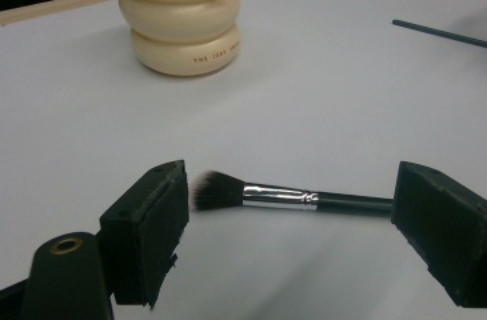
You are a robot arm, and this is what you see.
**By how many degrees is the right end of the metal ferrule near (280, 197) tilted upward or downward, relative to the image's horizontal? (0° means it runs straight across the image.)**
down by 5 degrees

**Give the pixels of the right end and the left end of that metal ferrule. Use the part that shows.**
(317, 201) and (243, 194)

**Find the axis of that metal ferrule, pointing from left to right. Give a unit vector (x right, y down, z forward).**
(0.99, 0.10, 0.01)

